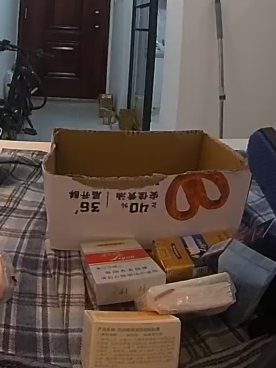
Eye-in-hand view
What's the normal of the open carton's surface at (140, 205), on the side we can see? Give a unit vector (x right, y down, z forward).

x=0.18, y=0.41, z=-0.89

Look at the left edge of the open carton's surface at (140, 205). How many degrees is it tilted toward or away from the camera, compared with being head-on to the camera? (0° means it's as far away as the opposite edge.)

12° toward the camera

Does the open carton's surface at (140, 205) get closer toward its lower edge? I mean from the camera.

No

